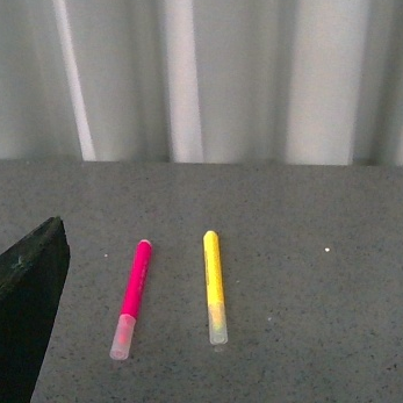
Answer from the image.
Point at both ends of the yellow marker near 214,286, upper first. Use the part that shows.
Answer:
211,231 and 218,344
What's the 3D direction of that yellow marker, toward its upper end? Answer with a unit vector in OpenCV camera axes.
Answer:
(-0.03, -0.65, 0.76)
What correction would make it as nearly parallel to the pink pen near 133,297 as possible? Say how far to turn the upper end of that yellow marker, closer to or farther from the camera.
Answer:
0°
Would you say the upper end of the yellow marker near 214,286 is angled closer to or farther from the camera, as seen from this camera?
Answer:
farther from the camera
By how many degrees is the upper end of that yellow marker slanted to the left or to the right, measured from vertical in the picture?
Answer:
to the left by 4°
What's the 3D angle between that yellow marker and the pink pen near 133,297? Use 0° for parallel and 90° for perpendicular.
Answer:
6°
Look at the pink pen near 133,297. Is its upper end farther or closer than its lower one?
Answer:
farther
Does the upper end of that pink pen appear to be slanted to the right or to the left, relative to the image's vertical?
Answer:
to the right
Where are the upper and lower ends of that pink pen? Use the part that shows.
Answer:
147,240 and 117,360
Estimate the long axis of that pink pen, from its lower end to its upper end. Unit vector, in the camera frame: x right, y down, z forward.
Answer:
(0.08, -0.64, 0.76)
